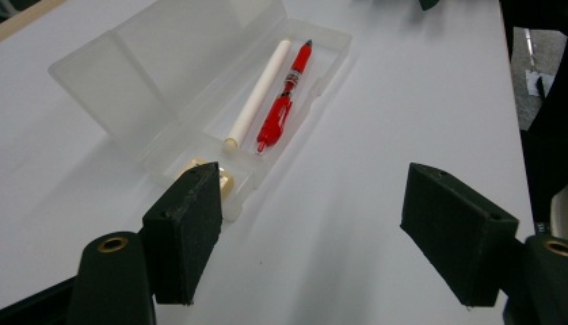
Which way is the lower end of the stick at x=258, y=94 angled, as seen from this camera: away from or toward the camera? toward
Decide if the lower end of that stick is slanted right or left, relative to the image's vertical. left
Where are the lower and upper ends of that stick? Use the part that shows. x=231, y=146 and x=287, y=39
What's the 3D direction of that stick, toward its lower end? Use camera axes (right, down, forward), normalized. [-0.31, 0.80, -0.52]
